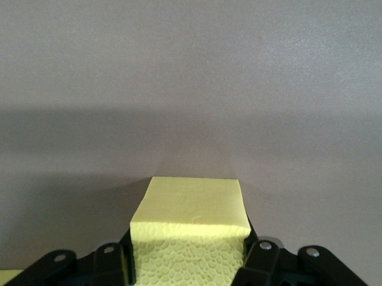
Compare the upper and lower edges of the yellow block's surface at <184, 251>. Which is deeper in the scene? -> Lower.
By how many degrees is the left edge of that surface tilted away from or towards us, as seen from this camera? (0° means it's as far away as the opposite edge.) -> Away by 3°.
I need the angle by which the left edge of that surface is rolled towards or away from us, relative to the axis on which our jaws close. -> Towards by 2°.
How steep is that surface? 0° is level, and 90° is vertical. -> 3°.
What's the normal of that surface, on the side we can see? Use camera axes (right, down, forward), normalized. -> [-0.03, 0.15, -0.99]
